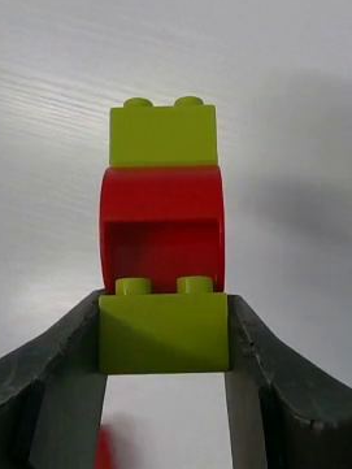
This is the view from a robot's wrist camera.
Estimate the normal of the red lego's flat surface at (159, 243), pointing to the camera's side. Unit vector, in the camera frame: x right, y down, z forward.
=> x=-0.01, y=-0.04, z=-1.00
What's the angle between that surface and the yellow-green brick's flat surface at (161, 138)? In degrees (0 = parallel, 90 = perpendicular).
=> 14 degrees.
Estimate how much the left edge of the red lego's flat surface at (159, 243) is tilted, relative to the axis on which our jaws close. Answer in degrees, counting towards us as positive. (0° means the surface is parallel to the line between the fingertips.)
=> 1
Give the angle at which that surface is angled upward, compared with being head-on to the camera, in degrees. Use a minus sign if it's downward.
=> 1
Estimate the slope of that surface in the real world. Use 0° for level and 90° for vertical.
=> 15 degrees.
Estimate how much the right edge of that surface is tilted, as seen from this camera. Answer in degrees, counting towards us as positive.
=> 2
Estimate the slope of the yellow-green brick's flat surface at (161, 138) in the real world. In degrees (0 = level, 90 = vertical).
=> 22 degrees.
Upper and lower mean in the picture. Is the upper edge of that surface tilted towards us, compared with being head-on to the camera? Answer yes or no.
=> No.
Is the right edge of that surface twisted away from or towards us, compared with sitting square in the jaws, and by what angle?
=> 0 degrees.
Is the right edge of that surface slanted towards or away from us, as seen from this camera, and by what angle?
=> Towards by 4 degrees.
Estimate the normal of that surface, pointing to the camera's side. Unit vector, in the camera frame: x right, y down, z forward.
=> x=-0.03, y=-0.29, z=-0.96
